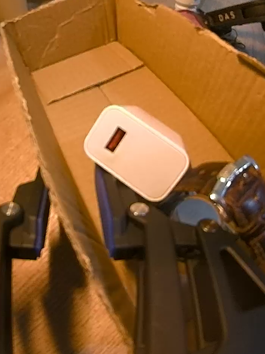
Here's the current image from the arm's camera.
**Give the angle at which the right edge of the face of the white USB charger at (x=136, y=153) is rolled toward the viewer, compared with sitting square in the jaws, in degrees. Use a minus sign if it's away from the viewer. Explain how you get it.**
Normal (right, down, forward): x=-0.18, y=0.30, z=-0.94
Line between the fingertips: x=0.96, y=-0.04, z=0.27
Result: 26

